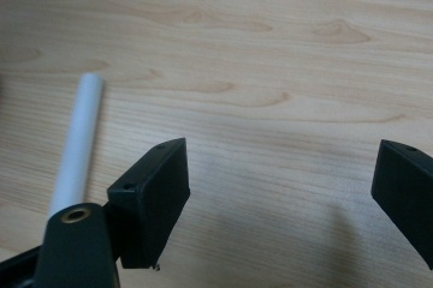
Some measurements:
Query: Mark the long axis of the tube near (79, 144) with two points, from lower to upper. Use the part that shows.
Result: (64, 219) and (93, 72)
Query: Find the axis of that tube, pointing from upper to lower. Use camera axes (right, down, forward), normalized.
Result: [0.08, 0.86, -0.50]
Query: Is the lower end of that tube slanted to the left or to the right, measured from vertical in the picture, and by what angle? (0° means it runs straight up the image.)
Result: 11 deg left
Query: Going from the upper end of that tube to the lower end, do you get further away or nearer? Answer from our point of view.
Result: nearer
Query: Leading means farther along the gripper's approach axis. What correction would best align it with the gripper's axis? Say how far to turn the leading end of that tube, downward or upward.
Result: turn it 43 deg down
